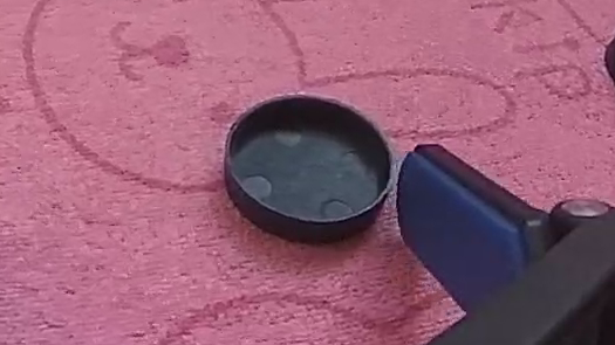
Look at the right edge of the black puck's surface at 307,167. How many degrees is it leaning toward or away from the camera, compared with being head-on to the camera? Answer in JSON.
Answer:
{"direction": "away", "degrees": 12}
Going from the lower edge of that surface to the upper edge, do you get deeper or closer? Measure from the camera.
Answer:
deeper
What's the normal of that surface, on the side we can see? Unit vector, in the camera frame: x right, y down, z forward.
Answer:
[0.16, -0.63, -0.76]
